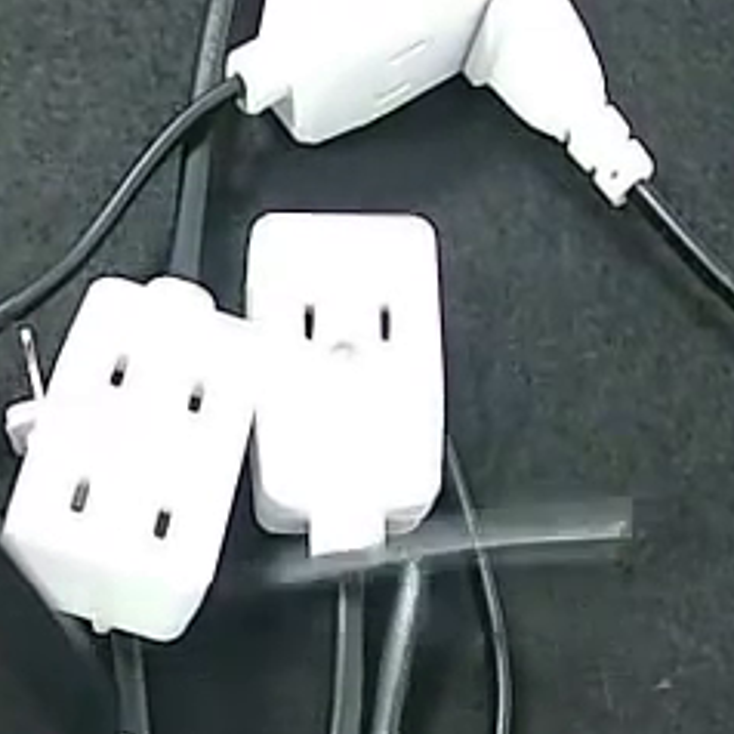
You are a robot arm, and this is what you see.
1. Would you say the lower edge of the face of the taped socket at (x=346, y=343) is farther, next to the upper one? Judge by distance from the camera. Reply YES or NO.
NO
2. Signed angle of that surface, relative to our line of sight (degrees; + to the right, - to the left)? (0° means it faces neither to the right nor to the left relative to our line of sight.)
4
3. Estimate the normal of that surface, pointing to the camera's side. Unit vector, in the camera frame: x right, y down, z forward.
x=0.08, y=-0.45, z=-0.89
